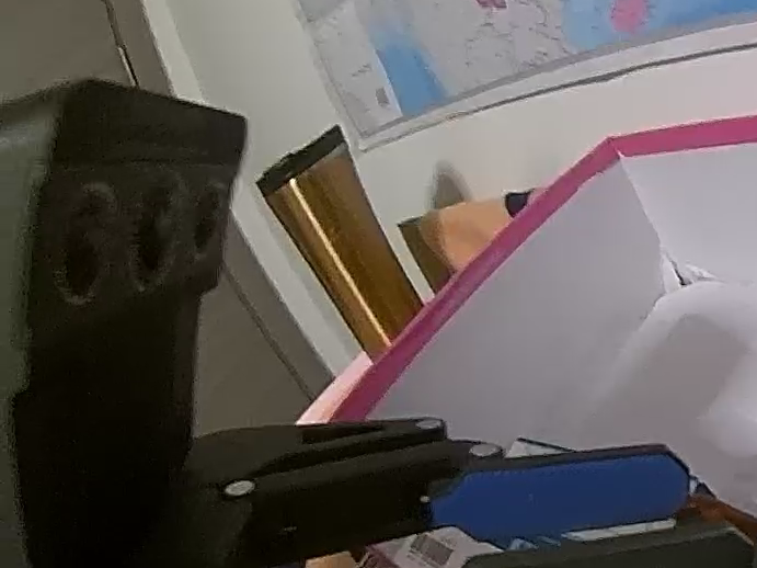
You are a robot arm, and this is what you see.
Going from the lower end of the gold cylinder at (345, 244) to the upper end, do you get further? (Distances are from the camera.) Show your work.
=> Ends: upper (297, 149); lower (400, 337)
Axis, lower to upper (right, down, forward): (-0.52, -0.79, -0.33)
Result: No.
